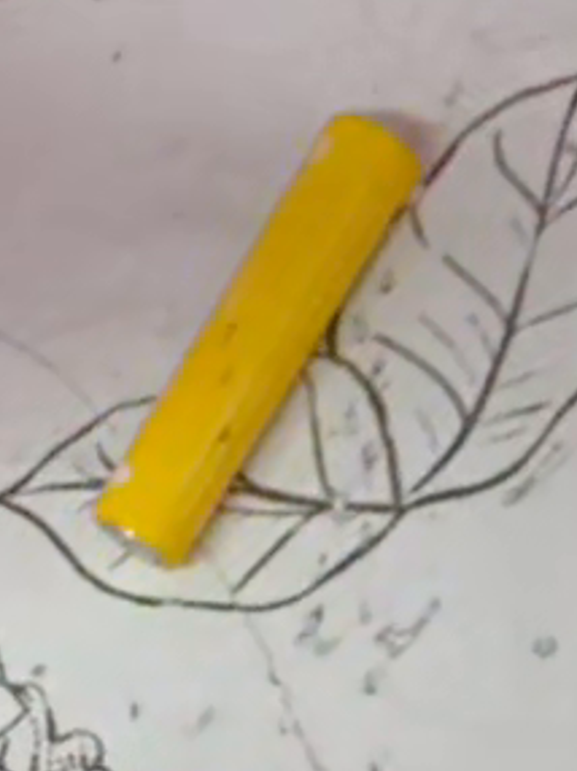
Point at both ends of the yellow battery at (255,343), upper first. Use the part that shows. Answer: (388,127) and (133,543)
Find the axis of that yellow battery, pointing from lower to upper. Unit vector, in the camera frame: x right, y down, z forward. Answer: x=0.50, y=-0.81, z=0.31
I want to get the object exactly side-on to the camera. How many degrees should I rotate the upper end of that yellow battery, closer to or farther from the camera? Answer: Turn it 19° closer to the camera.
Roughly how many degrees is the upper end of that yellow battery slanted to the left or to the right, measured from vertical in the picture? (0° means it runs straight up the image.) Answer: 31° to the right.
